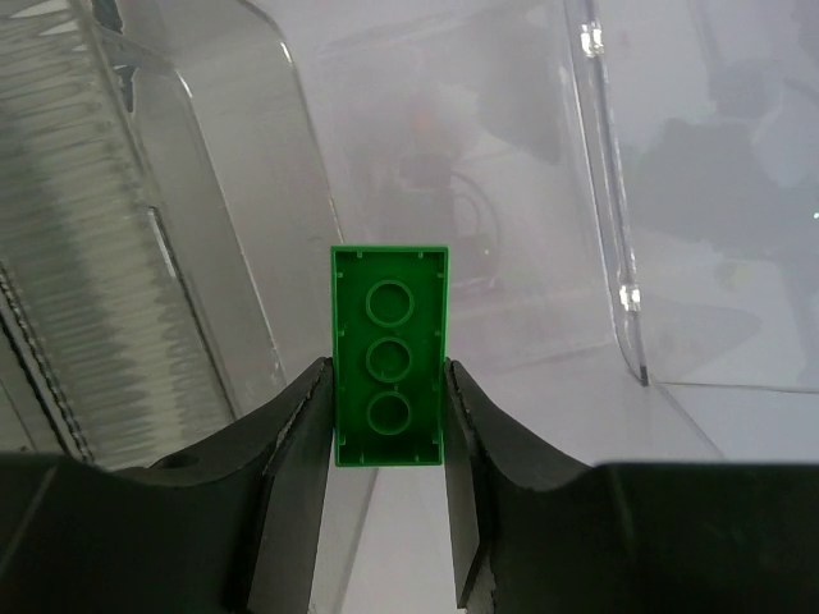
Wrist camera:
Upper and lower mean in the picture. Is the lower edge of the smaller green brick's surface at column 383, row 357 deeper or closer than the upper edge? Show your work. Normal (right, down, forward): x=0.12, y=0.12, z=-0.99
Result: deeper
